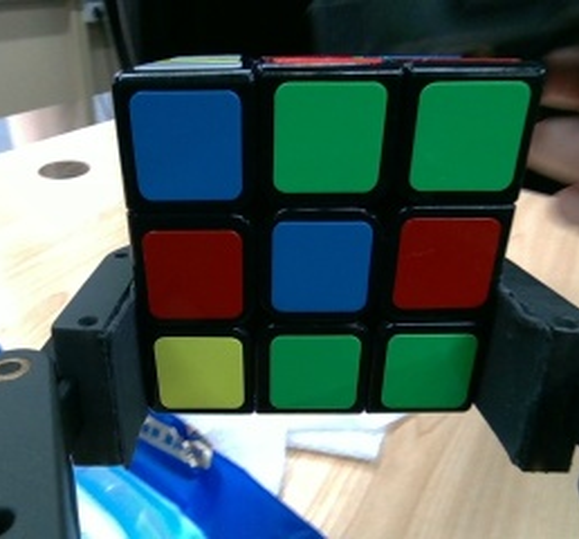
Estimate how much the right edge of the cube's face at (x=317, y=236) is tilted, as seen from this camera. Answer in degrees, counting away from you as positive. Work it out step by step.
Normal (right, down, forward): x=0.07, y=0.39, z=-0.92
Result: 8
